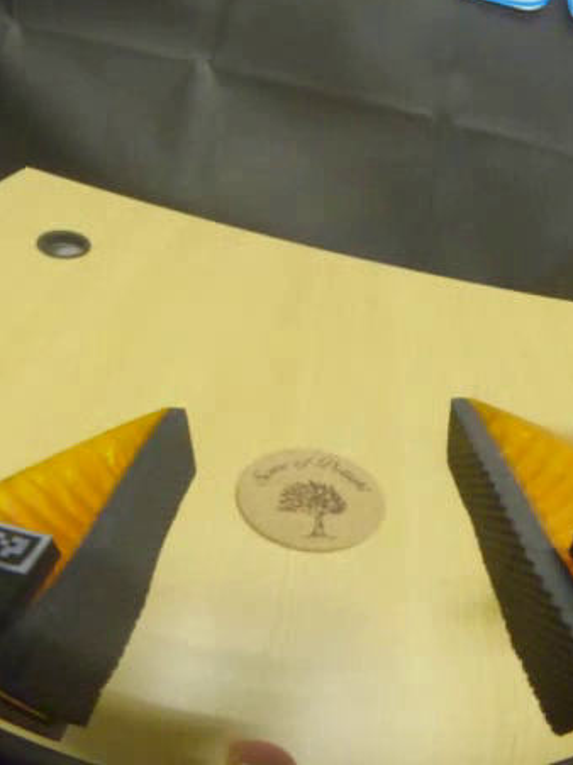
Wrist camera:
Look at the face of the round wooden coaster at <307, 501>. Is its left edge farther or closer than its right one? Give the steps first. Normal (right, down, forward): x=0.23, y=-0.69, z=-0.68
Result: closer
